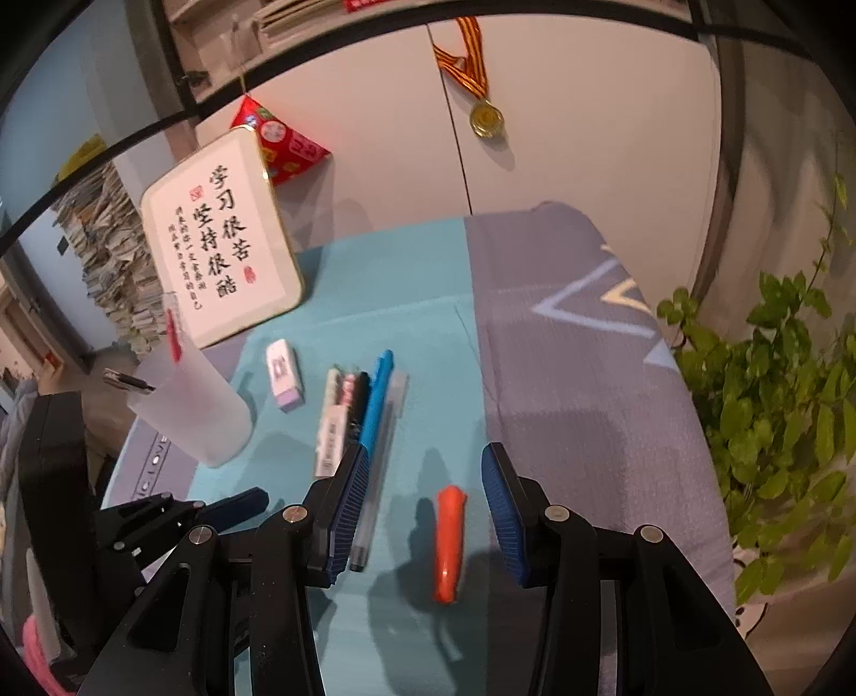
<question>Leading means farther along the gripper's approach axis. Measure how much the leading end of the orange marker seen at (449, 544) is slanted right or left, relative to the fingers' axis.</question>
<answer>Right by 5 deg</answer>
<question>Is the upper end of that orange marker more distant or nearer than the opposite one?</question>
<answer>More distant</answer>
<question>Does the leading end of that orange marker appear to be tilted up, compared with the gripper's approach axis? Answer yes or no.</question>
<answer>Yes</answer>
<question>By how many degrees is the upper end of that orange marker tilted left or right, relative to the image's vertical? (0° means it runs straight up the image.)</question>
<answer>Right by 3 deg</answer>
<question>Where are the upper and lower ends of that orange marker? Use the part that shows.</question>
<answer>(452, 485) and (446, 603)</answer>
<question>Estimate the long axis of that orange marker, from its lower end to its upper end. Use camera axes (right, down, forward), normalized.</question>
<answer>x=0.07, y=-0.71, z=0.70</answer>
